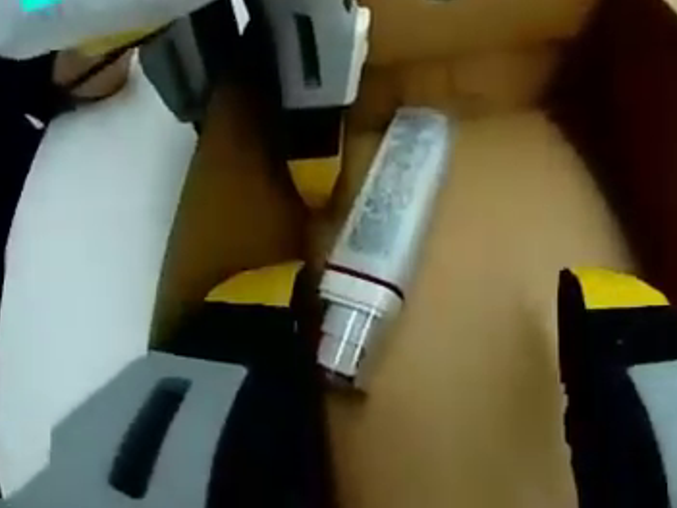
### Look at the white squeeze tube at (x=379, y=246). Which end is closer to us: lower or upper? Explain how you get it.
Ends: upper (x=425, y=108); lower (x=332, y=382)
Axis, lower to upper (right, down, forward): (0.35, -0.91, 0.24)
Result: Lower

